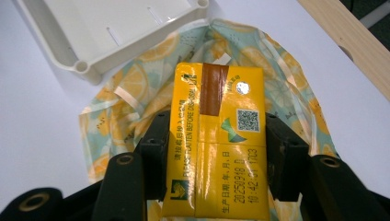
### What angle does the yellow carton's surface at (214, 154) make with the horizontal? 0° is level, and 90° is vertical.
5°.

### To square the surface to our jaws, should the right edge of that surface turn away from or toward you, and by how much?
0°.

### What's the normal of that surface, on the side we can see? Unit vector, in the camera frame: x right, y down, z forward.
(0.02, -0.32, -0.95)

